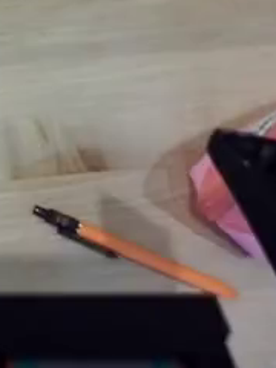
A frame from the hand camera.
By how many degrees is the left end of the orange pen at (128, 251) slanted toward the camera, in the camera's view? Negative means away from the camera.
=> 15
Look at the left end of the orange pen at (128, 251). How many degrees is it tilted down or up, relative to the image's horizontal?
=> Up by 22°
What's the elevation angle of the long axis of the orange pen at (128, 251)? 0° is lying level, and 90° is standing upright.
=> 2°
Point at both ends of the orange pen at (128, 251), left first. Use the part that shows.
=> (32, 212) and (236, 294)
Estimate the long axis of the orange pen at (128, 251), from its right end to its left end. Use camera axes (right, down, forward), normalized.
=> (-0.91, -0.35, -0.23)
